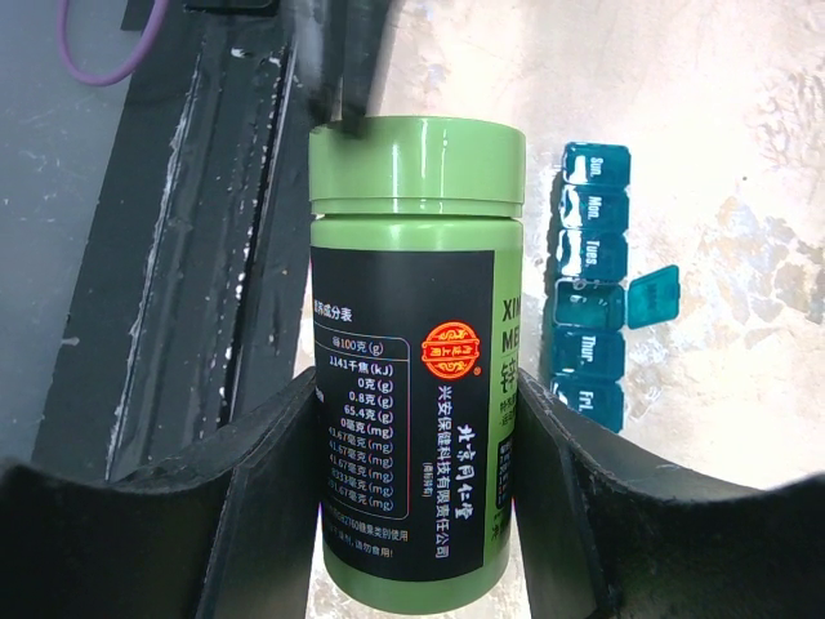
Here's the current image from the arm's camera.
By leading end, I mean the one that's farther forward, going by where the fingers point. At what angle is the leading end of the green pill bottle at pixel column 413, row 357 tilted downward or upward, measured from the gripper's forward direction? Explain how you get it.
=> Ends: upper column 406, row 117; lower column 420, row 613
Axis, lower to upper (right, down, forward): (-0.03, -0.98, -0.18)
Fingers: (0.01, -0.76, 0.65)
Result: Up by 51 degrees
